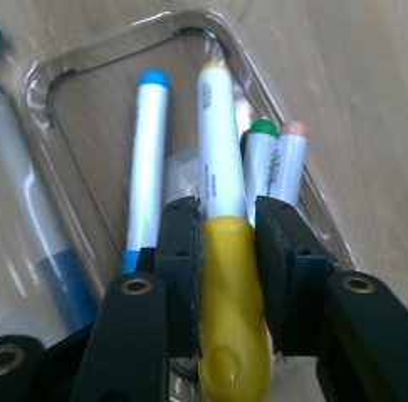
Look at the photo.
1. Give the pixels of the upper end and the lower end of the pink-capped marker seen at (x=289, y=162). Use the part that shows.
(x=295, y=121) and (x=283, y=203)
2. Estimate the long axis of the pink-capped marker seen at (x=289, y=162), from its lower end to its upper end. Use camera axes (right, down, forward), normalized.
(0.18, -0.98, 0.13)
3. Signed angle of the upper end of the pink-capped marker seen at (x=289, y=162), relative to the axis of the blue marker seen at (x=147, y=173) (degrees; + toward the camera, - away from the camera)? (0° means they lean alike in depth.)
2
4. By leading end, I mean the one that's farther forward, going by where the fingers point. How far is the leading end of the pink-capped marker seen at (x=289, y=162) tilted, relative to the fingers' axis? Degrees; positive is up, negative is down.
65
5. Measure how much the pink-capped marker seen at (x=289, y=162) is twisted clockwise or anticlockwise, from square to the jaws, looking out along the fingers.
Clockwise by 11 deg
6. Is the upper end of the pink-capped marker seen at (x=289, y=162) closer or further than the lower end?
Further
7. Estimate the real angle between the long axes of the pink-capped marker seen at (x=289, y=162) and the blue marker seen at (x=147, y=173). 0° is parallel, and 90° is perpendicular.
10 deg
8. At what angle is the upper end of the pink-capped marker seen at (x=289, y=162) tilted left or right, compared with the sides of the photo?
Right by 9 deg
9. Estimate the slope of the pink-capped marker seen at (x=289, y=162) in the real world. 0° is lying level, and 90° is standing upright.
2 deg
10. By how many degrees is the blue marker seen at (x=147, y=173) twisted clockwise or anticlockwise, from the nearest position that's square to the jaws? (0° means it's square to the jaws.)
Clockwise by 2 deg
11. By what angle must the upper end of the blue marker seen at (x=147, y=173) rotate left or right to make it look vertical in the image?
Turn it left by 4 deg
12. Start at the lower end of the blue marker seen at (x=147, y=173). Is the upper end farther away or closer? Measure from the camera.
Farther away
